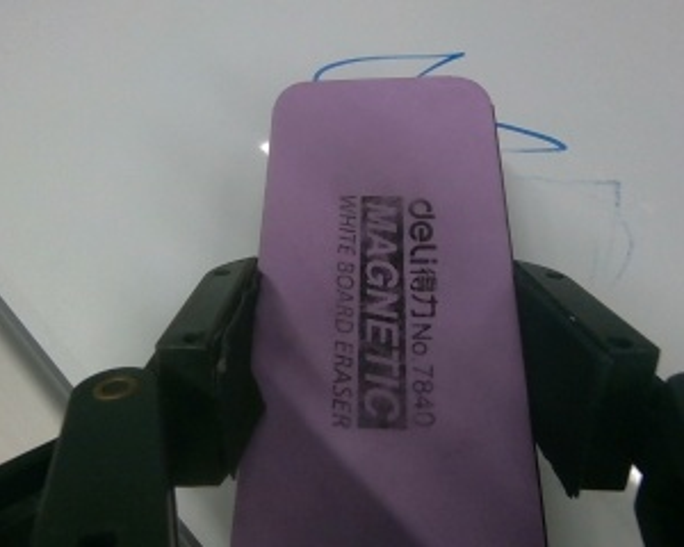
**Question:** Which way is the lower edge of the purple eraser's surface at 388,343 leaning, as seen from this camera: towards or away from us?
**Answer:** towards

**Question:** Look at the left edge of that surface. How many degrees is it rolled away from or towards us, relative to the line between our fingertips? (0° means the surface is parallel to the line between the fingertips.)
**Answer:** away by 5 degrees

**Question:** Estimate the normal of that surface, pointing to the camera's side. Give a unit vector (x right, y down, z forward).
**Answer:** (-0.07, -0.34, -0.94)

